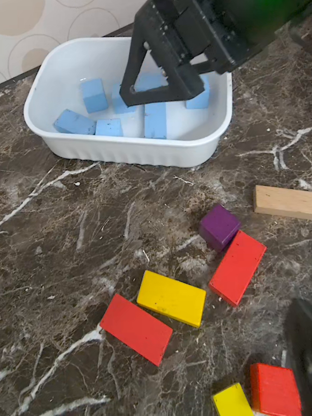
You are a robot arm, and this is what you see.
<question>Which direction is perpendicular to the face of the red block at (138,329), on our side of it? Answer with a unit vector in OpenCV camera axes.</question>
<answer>x=-0.06, y=-0.42, z=-0.91</answer>
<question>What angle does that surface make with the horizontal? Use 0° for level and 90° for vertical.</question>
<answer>0°</answer>
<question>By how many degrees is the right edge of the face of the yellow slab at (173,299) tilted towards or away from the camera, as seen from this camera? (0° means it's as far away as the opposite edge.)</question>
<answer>0°</answer>
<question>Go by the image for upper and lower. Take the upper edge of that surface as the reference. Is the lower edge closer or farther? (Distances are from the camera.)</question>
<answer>closer</answer>
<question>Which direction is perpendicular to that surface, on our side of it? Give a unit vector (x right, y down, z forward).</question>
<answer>x=-0.05, y=-0.42, z=-0.91</answer>
